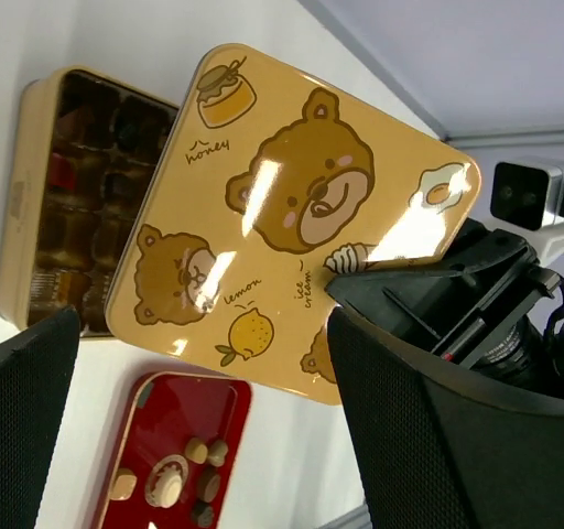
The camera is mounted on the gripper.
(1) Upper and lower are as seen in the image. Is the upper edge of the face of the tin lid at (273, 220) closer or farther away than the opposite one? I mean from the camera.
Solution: closer
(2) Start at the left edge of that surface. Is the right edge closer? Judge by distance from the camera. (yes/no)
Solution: no
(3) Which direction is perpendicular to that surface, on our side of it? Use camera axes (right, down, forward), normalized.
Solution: x=0.24, y=0.28, z=-0.93
